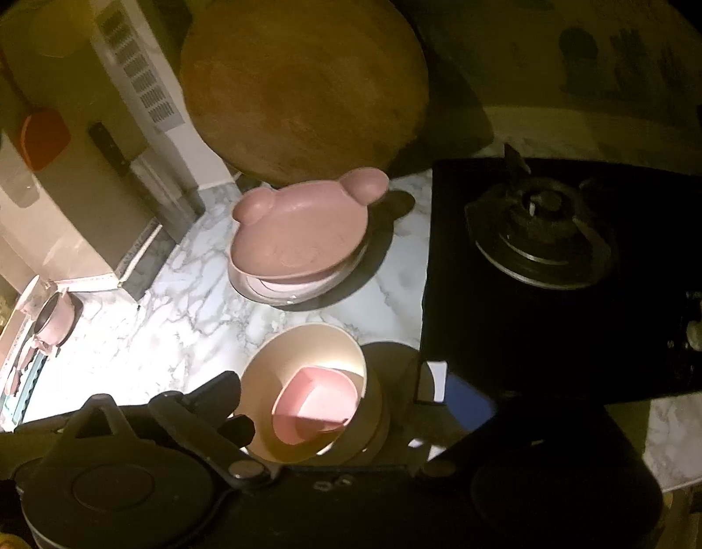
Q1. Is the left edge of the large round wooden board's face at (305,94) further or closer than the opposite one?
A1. Further.

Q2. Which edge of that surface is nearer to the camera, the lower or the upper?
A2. Upper.

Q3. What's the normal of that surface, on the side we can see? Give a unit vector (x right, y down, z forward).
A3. [-0.20, 0.78, -0.59]

